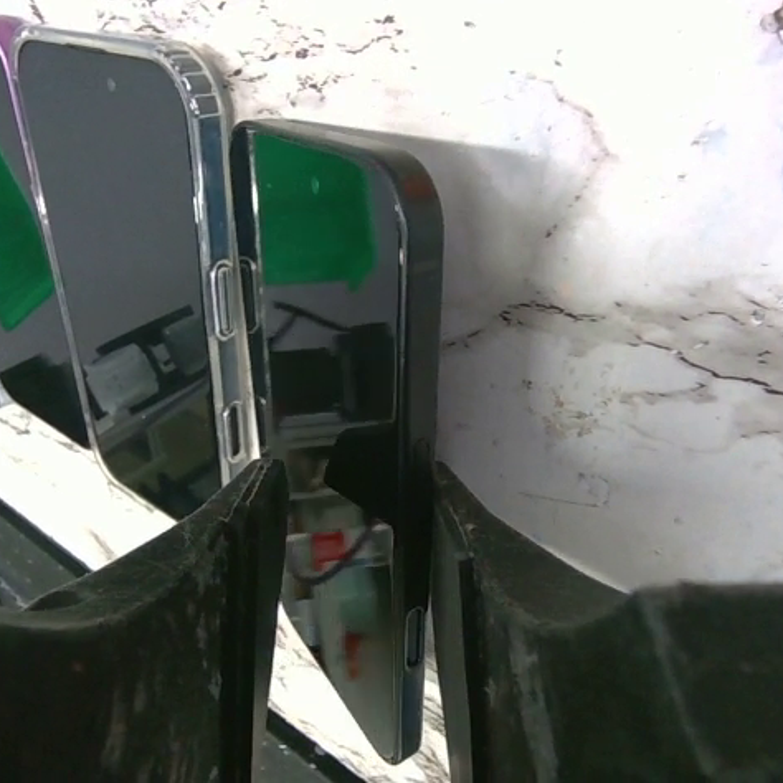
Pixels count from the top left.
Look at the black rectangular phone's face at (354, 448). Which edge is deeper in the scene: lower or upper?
the lower edge
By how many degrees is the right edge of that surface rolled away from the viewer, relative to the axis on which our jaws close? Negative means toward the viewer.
-45
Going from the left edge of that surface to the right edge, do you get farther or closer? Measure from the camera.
closer
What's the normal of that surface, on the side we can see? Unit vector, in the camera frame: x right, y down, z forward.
x=-0.70, y=0.26, z=-0.67
